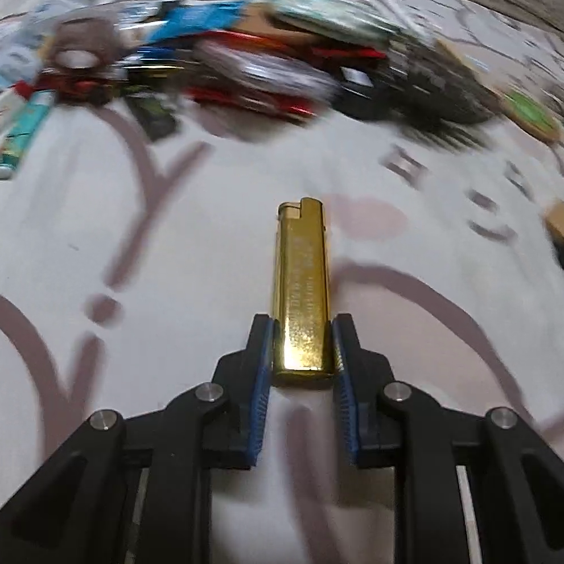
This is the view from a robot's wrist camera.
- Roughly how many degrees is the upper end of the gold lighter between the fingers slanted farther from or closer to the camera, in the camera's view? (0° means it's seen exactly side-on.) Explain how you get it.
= Ends: upper (299, 197); lower (301, 388)
Axis, lower to upper (right, down, forward): [0.02, -0.86, 0.50]
Result: Farther from the camera by 31°.
